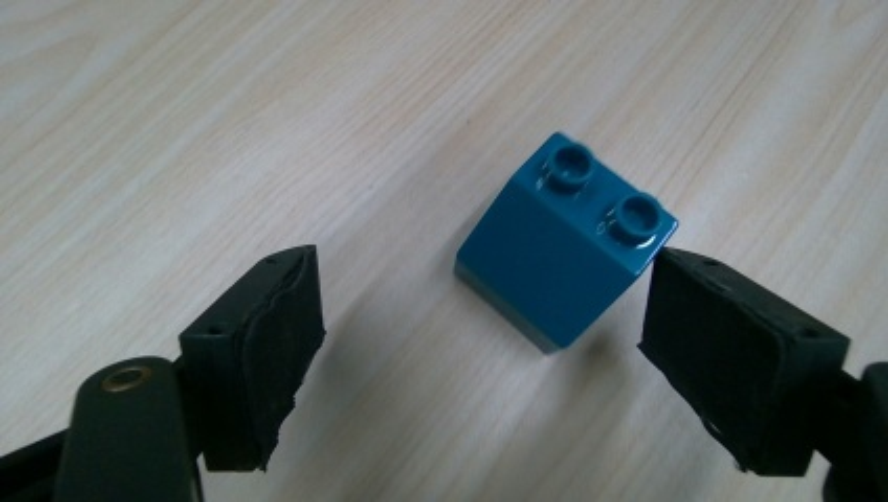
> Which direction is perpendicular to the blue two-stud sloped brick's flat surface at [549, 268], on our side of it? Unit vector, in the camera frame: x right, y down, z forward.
(-0.47, 0.28, -0.84)
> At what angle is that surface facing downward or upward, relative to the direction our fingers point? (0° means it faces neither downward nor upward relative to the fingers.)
Downward by 1°
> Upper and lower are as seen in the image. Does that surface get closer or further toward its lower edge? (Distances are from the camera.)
Further
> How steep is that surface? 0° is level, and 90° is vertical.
47°
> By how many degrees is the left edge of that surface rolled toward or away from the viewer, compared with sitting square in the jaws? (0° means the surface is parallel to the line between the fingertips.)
Away from the viewer by 28°
